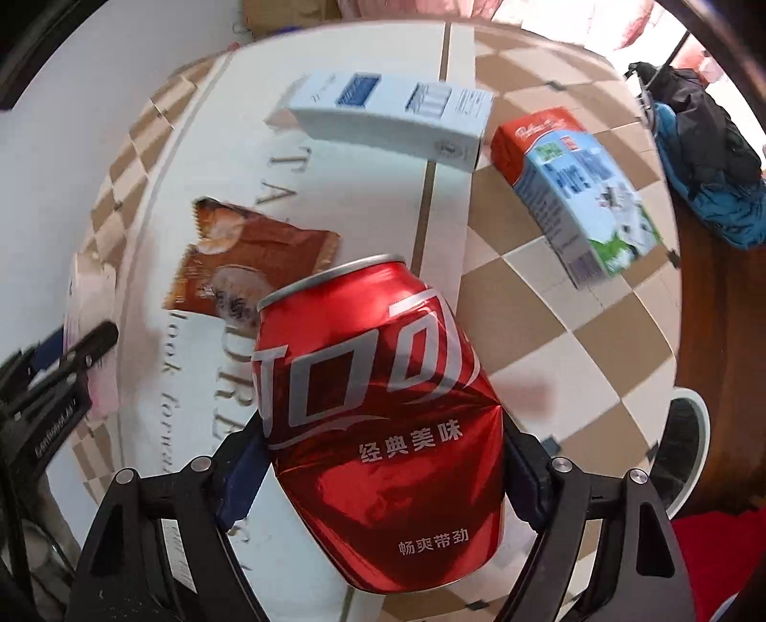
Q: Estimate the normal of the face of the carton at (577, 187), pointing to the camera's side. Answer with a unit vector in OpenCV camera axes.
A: (-0.17, -0.11, -0.98)
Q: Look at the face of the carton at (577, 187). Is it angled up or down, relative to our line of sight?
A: up
